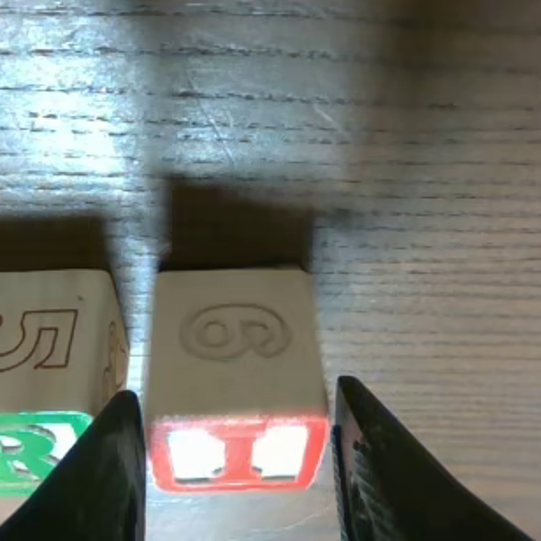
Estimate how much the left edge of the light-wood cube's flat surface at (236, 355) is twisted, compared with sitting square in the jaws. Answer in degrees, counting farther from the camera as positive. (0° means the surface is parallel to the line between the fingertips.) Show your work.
Normal (right, down, forward): [0.03, -0.69, -0.72]
Line between the fingertips: [1.00, 0.00, 0.08]
Result: 2
